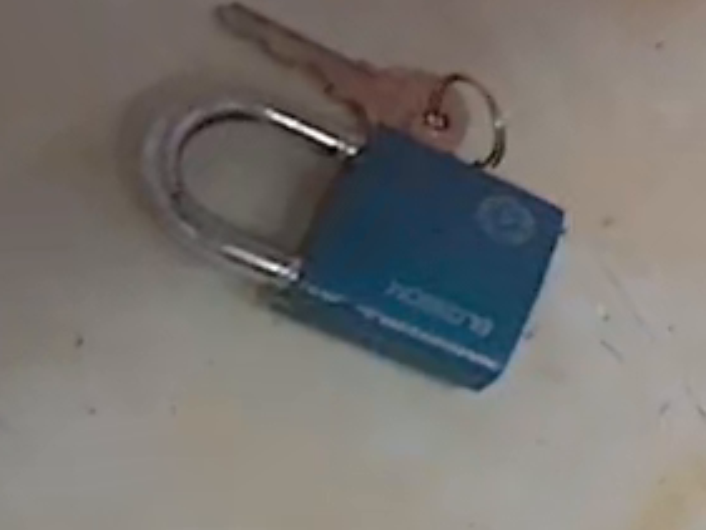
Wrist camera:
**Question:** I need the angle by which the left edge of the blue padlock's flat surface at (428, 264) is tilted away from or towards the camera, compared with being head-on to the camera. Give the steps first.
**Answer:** Normal (right, down, forward): x=0.35, y=-0.40, z=-0.85
Result: towards by 24 degrees

